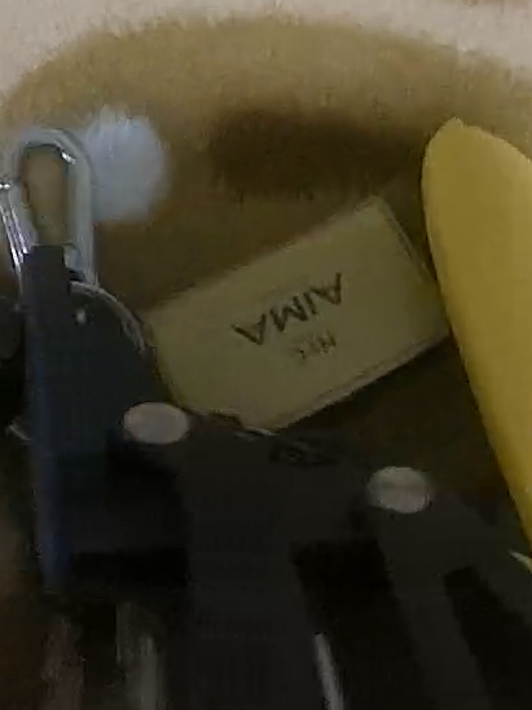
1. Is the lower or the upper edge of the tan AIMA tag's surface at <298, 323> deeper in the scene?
upper
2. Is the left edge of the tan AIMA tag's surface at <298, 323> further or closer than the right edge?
closer
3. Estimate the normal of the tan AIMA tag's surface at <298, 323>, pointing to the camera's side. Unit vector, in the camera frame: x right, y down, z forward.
[0.11, -0.17, -0.98]
